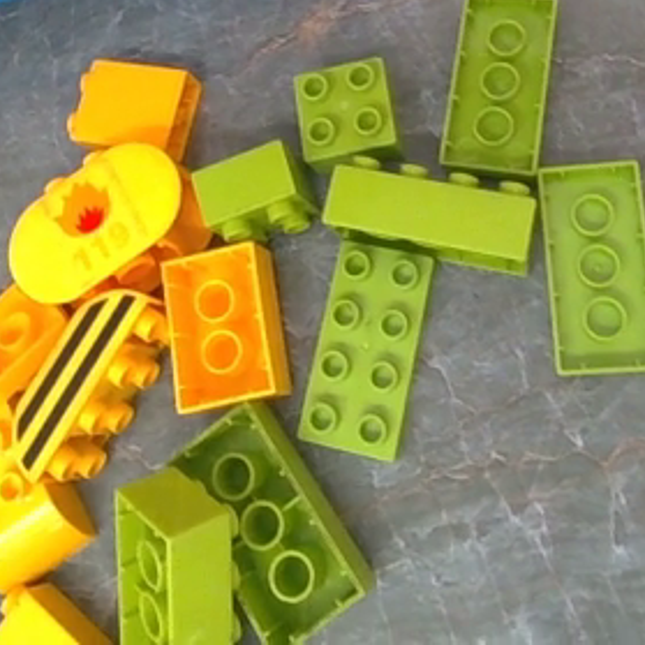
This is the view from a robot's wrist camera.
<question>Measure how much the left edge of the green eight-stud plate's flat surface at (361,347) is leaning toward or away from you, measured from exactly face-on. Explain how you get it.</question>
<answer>Normal (right, down, forward): [-0.26, -0.11, -0.96]
Result: 13° away from me</answer>
